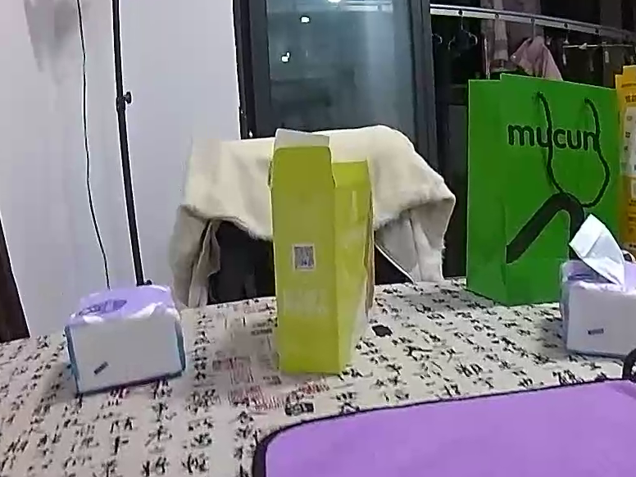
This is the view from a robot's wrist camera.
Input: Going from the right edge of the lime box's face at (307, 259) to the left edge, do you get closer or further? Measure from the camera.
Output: Further.
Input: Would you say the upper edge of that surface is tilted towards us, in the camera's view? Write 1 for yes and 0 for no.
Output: 1
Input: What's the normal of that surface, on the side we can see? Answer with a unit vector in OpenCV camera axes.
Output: x=-0.21, y=0.13, z=-0.97
